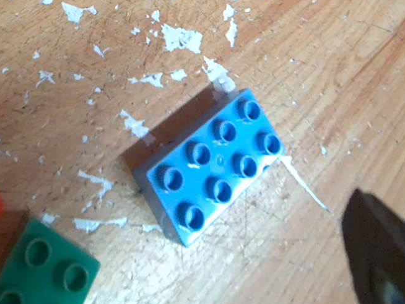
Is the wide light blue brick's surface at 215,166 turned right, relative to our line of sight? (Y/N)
Y
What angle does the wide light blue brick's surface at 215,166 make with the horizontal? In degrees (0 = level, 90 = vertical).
4°
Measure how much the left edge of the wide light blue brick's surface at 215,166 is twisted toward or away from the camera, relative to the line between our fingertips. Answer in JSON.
{"direction": "toward", "degrees": 15}
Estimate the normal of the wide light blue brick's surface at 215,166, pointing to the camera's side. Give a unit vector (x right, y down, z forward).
x=0.40, y=-0.06, z=-0.91
